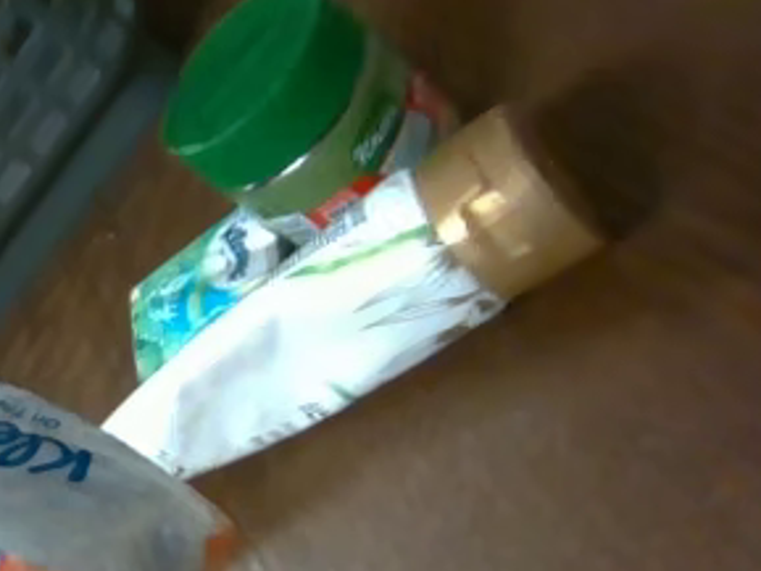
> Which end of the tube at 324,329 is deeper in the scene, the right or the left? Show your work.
Ends: left 130,465; right 553,167
Axis, right to left (right, down, forward): [-0.75, 0.57, 0.35]
Result: left
